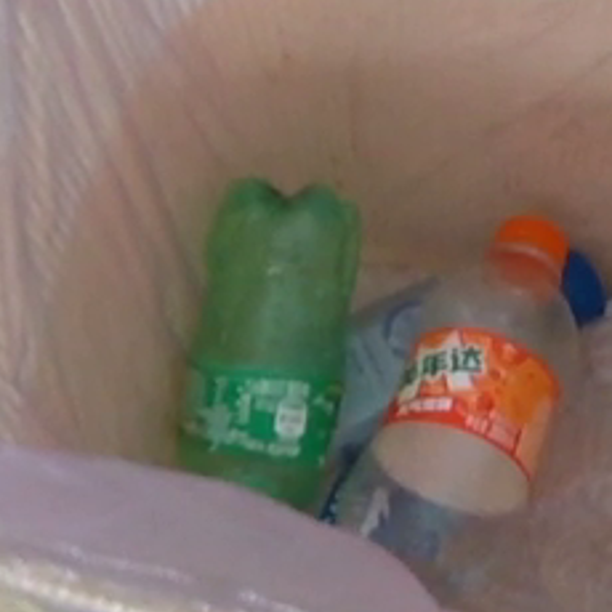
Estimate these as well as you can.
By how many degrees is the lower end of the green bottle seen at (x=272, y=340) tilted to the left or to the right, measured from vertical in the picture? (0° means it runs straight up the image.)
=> Left by 10 deg.
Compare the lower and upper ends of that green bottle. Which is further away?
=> Upper.
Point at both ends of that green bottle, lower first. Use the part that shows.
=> (x=244, y=500) and (x=300, y=182)
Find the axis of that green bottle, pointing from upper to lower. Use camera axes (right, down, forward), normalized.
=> (-0.16, 0.95, -0.28)
